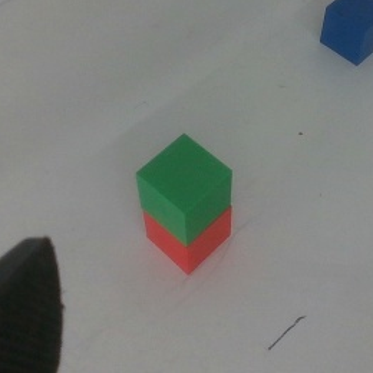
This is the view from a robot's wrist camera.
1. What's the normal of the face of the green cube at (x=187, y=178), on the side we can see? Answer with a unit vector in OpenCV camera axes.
x=-0.01, y=-0.41, z=-0.91
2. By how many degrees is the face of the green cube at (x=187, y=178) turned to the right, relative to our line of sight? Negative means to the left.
-1
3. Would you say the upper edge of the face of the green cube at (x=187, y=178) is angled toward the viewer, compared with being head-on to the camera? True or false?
False
